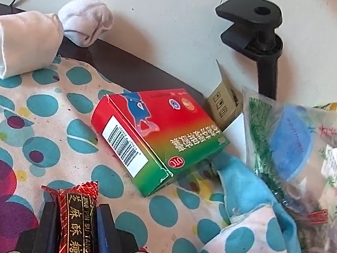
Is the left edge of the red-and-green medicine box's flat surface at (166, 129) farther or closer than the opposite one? Closer
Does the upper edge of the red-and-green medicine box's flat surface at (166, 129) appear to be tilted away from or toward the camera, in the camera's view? Away
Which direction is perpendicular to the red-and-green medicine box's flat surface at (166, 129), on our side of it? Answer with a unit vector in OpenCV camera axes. x=0.54, y=-0.67, z=-0.50
